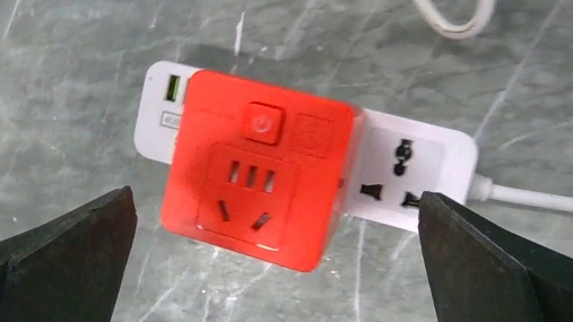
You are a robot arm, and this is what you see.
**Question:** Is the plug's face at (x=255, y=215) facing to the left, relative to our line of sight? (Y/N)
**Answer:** Y

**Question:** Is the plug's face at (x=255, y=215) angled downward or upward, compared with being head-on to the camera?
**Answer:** Down.

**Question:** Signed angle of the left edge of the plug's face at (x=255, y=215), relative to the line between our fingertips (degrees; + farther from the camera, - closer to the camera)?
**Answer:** 10

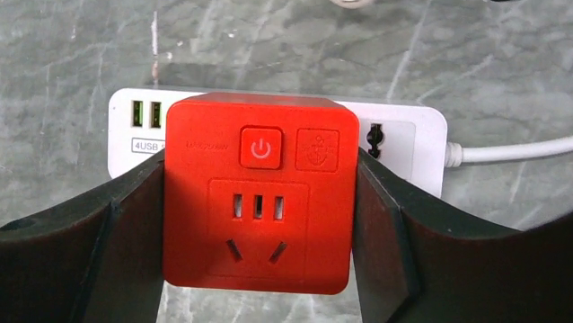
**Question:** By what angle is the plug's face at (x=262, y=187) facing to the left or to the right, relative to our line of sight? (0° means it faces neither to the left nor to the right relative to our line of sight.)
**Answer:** 4 deg left.

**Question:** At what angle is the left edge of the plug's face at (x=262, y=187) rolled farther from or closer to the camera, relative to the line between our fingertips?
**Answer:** 1 deg farther.

